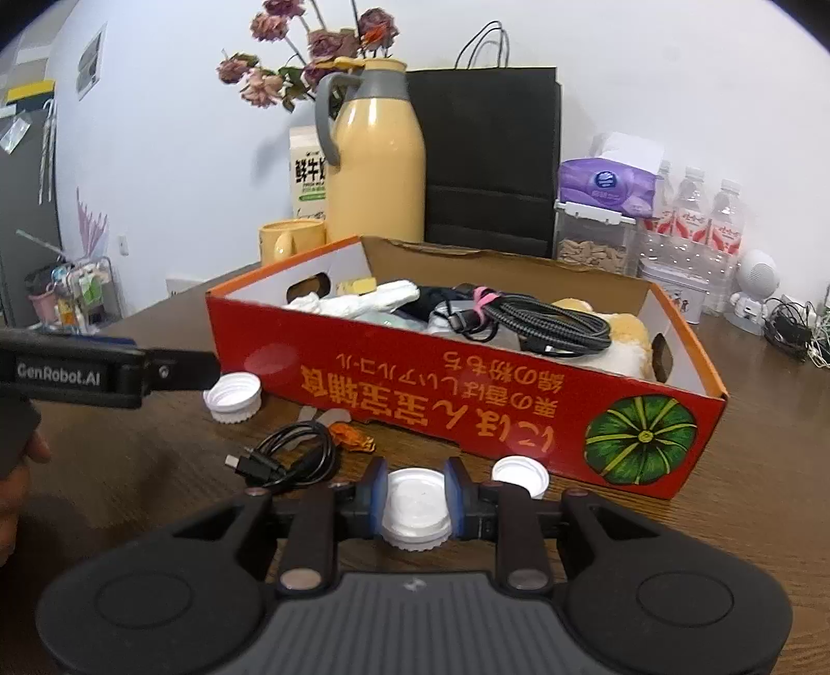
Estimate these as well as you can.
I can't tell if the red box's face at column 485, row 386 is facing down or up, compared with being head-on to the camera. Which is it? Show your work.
Normal (right, down, forward): [-0.38, 0.42, -0.83]
Result: down
